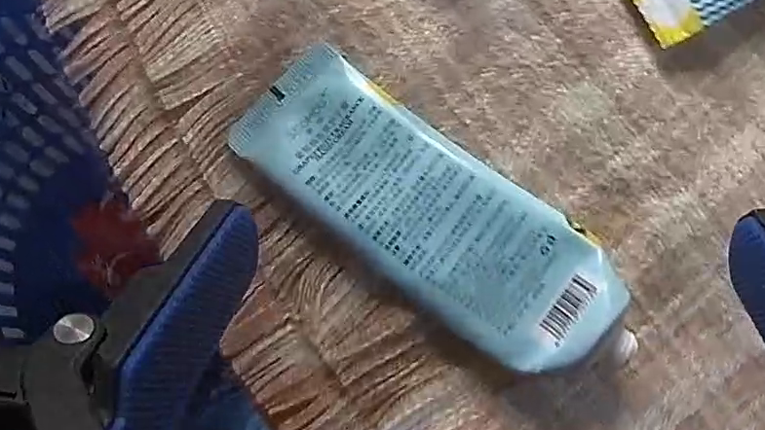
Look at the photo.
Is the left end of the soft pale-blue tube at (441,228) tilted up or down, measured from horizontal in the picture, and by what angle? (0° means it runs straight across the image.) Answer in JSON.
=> {"direction": "up", "degrees": 36}
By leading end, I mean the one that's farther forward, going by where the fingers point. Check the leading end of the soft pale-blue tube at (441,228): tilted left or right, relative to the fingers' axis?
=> left
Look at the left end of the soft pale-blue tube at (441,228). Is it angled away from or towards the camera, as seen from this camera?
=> away
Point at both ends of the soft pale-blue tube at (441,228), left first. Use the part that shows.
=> (264,86) and (627,354)
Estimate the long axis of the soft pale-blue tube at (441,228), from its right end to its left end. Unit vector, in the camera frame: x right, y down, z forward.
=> [-0.76, -0.60, 0.24]
